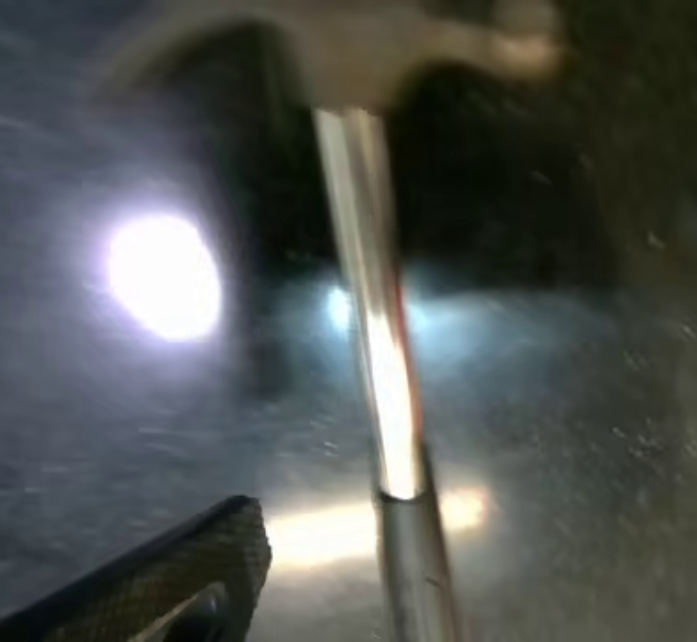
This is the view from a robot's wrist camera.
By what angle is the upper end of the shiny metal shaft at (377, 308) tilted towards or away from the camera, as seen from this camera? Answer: 30 degrees towards.
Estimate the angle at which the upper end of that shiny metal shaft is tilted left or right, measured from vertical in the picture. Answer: 9 degrees left.
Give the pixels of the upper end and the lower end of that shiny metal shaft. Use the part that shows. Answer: (345, 109) and (410, 499)
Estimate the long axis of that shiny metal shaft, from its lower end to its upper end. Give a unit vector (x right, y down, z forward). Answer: [-0.16, -0.87, -0.46]
